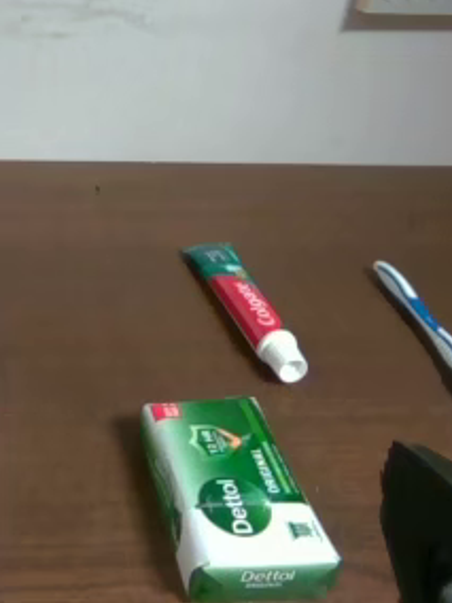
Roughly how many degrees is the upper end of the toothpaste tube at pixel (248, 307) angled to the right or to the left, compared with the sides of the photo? 34° left
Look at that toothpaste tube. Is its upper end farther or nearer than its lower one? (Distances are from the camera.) Farther
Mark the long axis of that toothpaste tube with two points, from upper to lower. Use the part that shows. (202, 238) and (296, 381)
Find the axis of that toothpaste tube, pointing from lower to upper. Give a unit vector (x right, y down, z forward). [-0.32, -0.53, 0.78]
